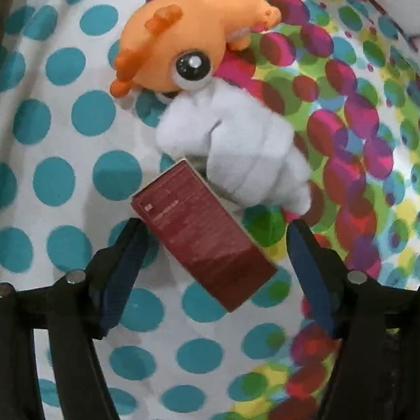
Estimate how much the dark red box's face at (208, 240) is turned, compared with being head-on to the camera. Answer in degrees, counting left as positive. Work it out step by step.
Normal (right, down, forward): (0.08, 0.05, -1.00)
Result: -5
